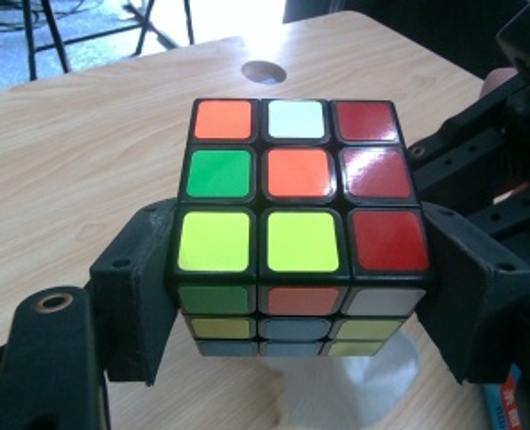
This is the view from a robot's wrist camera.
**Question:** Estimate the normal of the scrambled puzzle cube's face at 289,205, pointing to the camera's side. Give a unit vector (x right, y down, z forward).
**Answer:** [0.03, -0.55, -0.84]

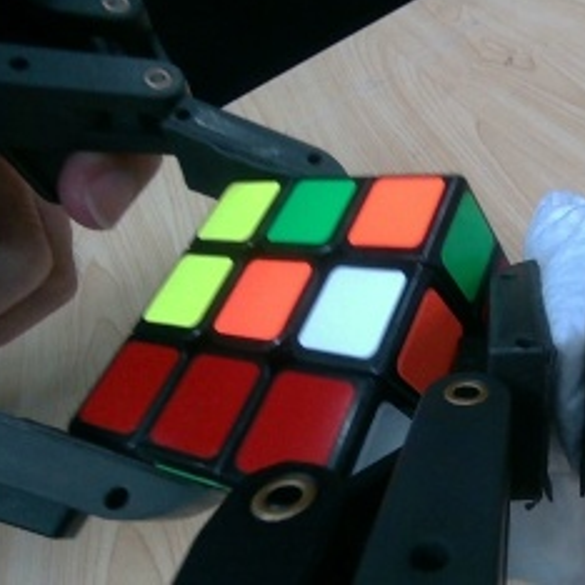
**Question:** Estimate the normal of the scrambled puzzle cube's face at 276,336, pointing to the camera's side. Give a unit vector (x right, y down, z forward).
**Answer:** [-0.58, -0.50, -0.64]

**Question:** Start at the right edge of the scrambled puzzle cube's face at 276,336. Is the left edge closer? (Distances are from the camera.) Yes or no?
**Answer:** No

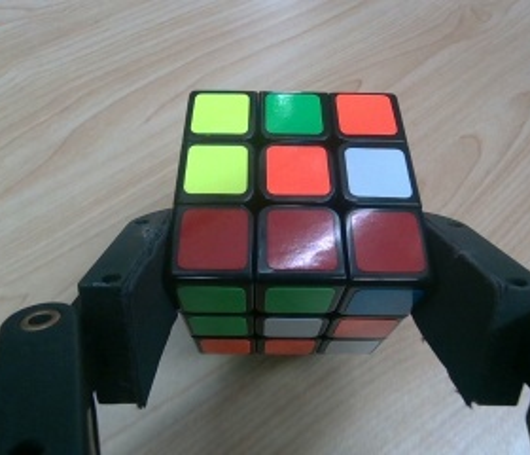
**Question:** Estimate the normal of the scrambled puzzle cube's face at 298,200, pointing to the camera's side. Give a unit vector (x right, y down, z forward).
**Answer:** [0.02, -0.44, -0.90]

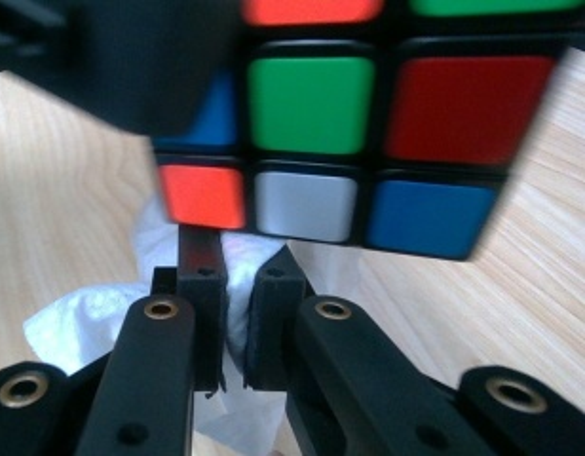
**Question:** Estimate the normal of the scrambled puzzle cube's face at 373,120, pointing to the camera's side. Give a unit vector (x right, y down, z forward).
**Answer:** [-0.14, 0.68, -0.72]

